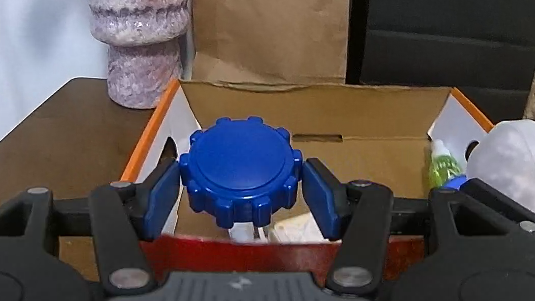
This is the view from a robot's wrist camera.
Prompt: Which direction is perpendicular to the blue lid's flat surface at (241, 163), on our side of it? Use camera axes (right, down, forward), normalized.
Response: [0.01, -0.66, -0.75]

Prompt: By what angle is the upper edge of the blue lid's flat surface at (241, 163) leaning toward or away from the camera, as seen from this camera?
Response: 39 degrees away from the camera

